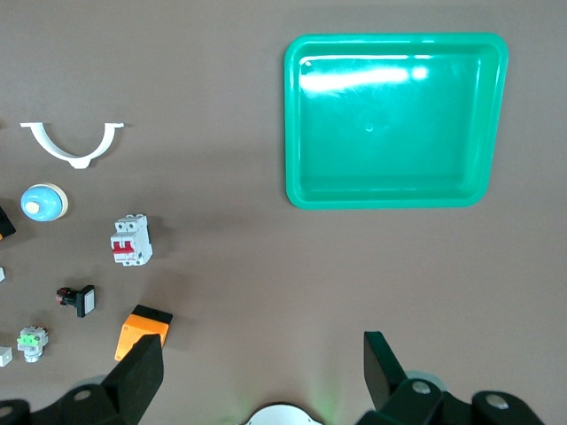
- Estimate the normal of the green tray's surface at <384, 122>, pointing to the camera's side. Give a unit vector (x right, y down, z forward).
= x=0.01, y=0.29, z=-0.96
